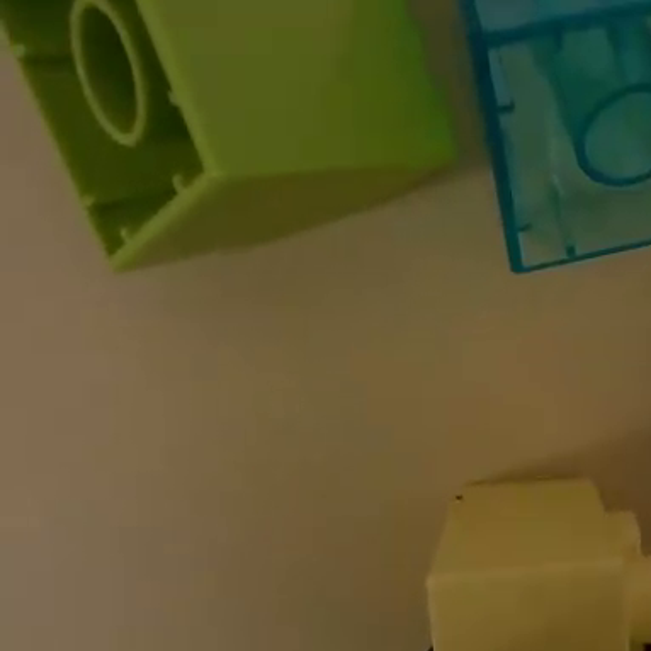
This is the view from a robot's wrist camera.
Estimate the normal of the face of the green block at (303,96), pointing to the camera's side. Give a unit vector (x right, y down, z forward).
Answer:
[0.51, -0.07, -0.85]
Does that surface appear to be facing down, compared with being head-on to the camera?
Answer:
no
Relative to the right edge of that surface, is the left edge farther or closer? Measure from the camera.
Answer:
closer
